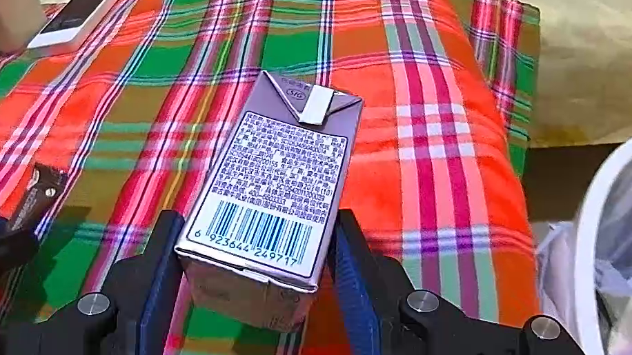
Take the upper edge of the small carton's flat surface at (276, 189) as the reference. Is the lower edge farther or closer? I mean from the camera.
closer
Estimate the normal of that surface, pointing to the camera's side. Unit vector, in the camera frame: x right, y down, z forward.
x=0.12, y=-0.55, z=-0.83
